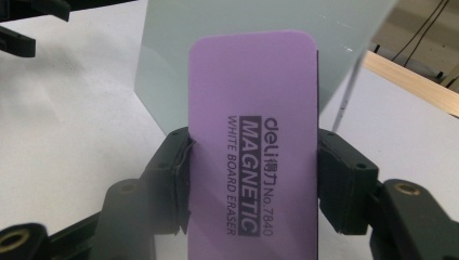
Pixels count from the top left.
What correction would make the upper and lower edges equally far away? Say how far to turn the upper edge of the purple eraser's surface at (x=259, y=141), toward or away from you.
turn it toward me by 2 degrees
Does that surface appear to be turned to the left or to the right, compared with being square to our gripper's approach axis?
left
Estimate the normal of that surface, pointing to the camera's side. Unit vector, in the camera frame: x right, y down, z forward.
(-0.19, -0.08, -0.98)
